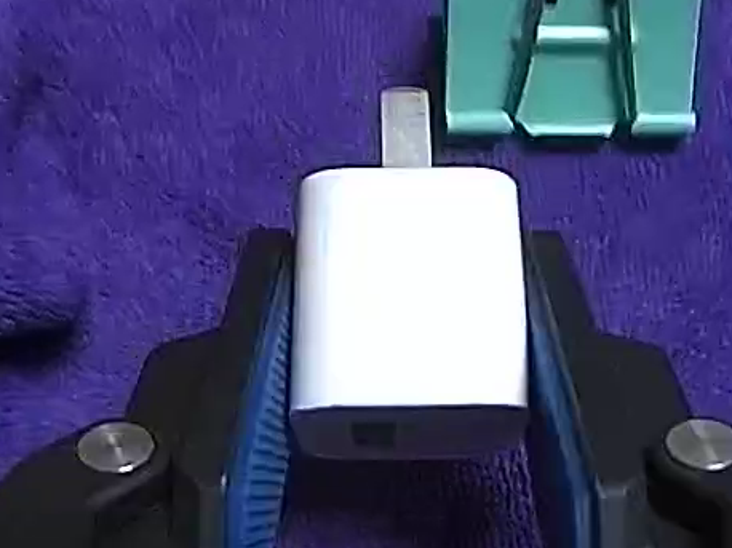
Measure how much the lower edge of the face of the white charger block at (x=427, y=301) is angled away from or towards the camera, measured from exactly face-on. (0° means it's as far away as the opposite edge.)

18° towards the camera

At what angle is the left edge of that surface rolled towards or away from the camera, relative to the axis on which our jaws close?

3° away from the camera

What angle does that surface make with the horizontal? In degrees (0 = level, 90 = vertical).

4°

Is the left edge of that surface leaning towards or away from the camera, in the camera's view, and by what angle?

1° away from the camera

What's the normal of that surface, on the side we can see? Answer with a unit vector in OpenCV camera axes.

x=-0.06, y=-0.34, z=-0.94

